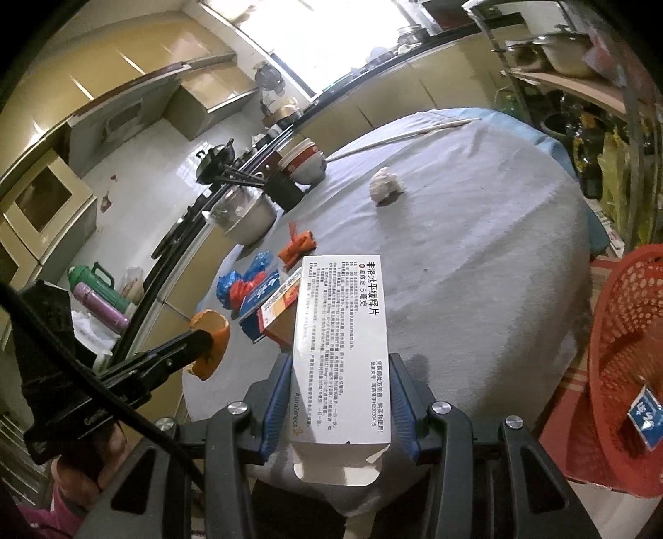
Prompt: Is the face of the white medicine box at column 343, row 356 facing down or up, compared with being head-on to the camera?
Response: Up

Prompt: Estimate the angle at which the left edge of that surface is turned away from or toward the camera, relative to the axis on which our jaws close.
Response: 4° away

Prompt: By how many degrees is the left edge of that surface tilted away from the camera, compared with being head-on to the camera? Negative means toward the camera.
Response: 3

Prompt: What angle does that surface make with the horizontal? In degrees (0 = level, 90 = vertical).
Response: 35°

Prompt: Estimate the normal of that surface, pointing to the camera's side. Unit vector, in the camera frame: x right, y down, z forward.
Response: [-0.09, -0.61, -0.78]

